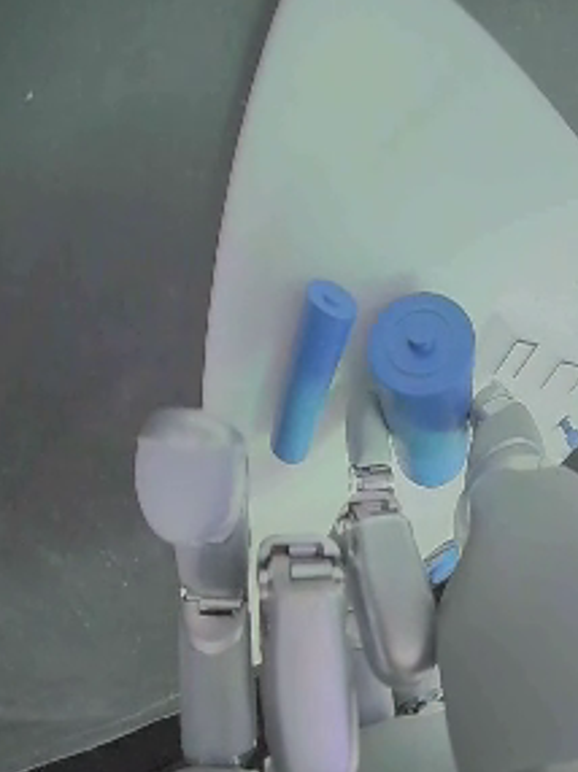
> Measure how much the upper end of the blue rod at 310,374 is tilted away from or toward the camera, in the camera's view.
38 deg toward the camera.
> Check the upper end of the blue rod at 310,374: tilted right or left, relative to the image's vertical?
Right.
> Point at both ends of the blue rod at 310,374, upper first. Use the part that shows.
340,286 and 285,463
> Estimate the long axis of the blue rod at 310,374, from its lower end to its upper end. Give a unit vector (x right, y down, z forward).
(0.24, -0.74, -0.63)
